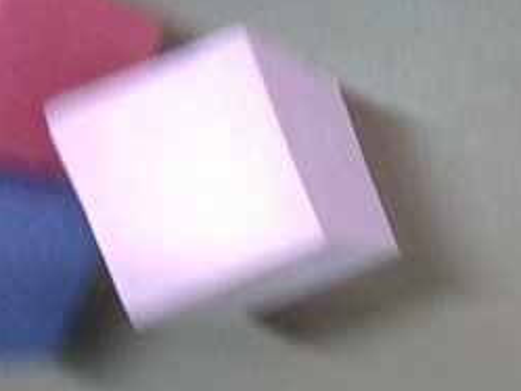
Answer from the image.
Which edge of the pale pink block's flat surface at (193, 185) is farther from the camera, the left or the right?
the left edge
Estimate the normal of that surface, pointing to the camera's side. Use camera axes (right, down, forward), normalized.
[-0.48, -0.09, -0.87]
